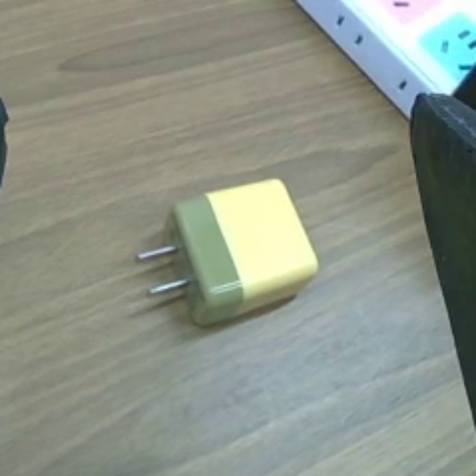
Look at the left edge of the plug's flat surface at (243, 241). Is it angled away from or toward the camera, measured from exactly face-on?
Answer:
Toward the camera
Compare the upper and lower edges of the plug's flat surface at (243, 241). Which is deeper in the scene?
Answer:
The upper edge
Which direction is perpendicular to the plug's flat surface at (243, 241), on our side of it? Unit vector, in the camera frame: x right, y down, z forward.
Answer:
x=0.24, y=-0.38, z=-0.89
